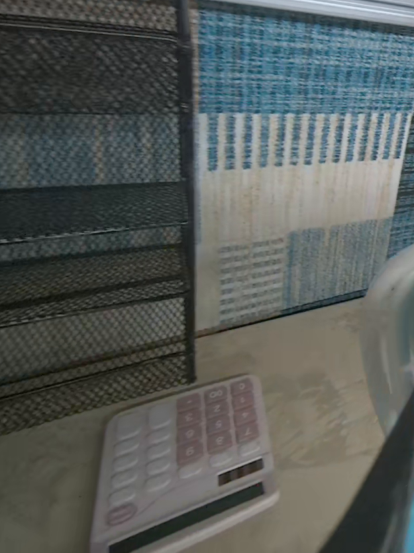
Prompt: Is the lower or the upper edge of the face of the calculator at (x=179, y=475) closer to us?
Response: Lower.

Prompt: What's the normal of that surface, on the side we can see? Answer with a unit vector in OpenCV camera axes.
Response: [-0.02, -0.83, -0.56]

